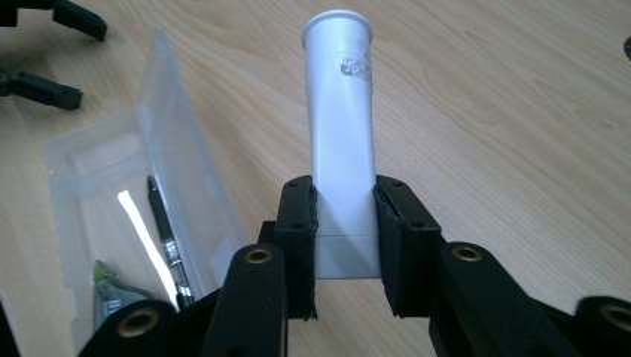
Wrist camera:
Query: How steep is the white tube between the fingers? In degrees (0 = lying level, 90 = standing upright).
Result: 14°
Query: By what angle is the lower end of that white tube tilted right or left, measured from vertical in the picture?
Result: right by 4°
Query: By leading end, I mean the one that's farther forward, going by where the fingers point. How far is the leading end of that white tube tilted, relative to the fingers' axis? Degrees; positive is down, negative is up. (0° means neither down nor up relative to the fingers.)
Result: -62
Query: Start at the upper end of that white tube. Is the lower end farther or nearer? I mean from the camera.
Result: nearer
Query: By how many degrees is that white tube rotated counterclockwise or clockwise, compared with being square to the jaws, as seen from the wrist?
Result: counterclockwise by 3°
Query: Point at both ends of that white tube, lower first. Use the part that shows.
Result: (x=351, y=278) and (x=333, y=10)
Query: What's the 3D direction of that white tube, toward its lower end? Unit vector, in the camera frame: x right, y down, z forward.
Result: x=0.05, y=0.98, z=-0.18
